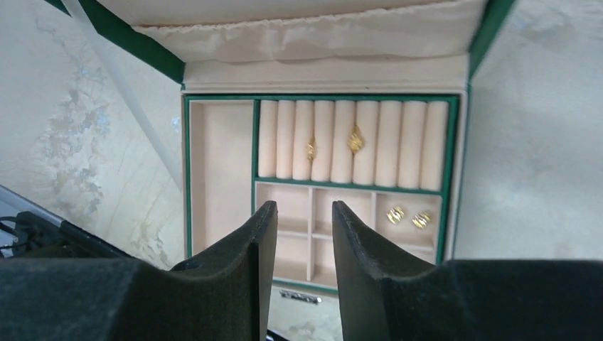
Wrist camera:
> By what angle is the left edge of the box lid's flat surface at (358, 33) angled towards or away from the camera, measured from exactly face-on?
3 degrees away
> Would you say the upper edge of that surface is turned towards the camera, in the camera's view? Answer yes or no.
Yes
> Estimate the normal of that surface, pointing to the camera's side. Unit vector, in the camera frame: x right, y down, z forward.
[-0.09, 0.98, -0.15]
